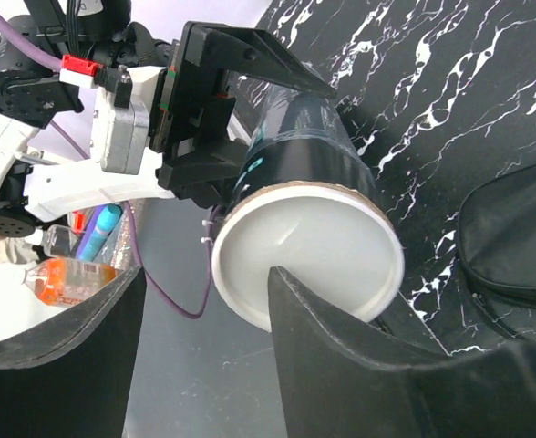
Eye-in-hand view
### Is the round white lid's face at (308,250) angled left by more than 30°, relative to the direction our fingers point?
no

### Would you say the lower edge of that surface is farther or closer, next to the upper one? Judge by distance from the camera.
farther

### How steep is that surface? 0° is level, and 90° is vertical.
55°

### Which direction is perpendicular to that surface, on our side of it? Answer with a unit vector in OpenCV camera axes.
(-0.09, 0.44, -0.89)

